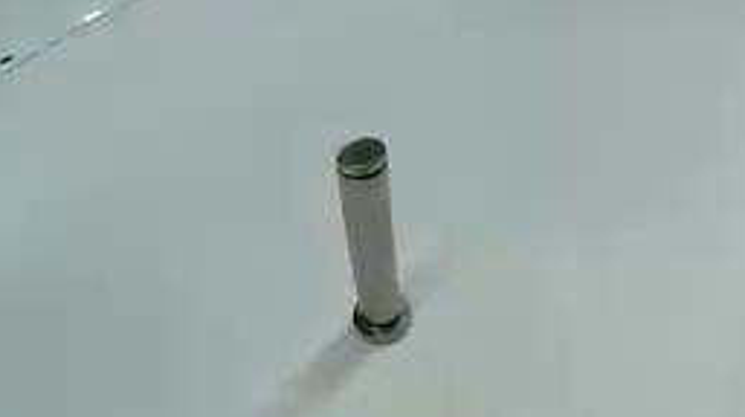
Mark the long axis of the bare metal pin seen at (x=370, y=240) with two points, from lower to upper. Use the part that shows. (x=385, y=343) and (x=361, y=137)
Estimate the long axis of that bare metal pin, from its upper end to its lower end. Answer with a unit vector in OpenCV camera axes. [0.08, 0.74, 0.67]
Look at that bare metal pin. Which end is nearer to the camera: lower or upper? upper
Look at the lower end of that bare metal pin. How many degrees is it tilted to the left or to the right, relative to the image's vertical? right by 7 deg
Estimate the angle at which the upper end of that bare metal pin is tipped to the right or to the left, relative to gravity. right by 1 deg
